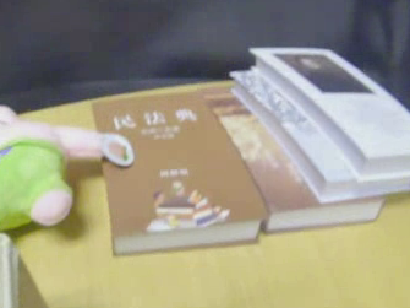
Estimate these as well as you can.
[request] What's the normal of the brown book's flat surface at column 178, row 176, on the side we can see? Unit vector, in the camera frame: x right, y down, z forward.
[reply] (0.03, -0.77, -0.64)
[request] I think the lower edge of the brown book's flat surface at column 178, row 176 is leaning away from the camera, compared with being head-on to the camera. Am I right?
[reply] No
